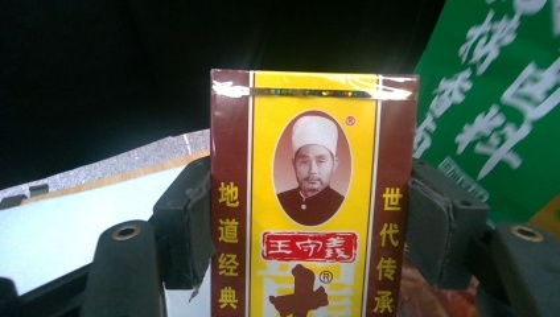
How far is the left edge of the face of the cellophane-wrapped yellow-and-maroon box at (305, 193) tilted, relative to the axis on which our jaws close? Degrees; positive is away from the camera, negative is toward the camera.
0

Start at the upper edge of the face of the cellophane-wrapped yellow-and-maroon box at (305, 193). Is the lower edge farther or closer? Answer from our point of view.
farther

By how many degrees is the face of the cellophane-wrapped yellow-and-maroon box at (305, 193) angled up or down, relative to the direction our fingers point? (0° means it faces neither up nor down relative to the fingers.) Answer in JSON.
{"direction": "up", "degrees": 13}

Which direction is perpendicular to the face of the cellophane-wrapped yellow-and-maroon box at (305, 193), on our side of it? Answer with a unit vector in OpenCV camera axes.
x=0.01, y=0.09, z=-1.00

